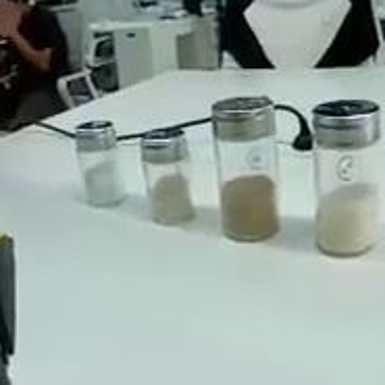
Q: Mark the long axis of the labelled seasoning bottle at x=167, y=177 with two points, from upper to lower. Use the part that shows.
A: x=162, y=129 and x=173, y=224
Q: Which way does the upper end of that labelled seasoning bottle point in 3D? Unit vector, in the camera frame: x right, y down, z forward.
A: (-0.09, -0.91, -0.41)
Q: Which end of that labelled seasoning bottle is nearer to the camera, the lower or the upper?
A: Upper
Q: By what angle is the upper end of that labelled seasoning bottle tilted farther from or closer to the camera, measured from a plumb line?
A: 1° farther
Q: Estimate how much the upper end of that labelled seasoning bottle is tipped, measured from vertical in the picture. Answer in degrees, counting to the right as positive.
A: -7
